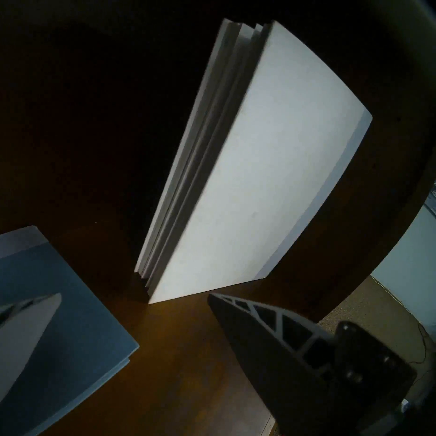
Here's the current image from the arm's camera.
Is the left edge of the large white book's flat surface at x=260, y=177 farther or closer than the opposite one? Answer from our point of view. Closer.
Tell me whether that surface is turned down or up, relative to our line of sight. Down.
